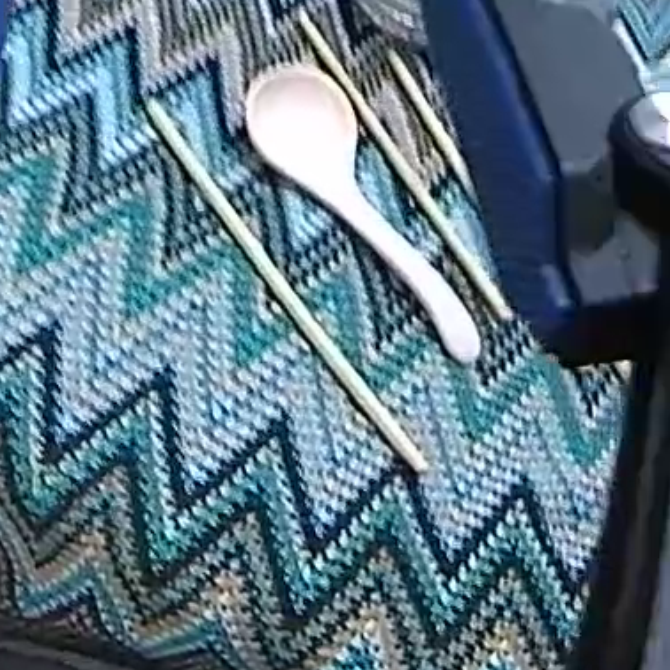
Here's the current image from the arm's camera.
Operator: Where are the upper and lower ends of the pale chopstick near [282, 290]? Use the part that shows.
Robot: [146, 98] and [425, 472]
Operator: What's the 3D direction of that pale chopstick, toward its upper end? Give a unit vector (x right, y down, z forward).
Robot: x=-0.56, y=-0.77, z=0.30
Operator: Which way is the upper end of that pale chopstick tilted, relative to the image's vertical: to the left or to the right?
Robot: left
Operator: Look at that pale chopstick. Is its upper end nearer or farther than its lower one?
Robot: farther
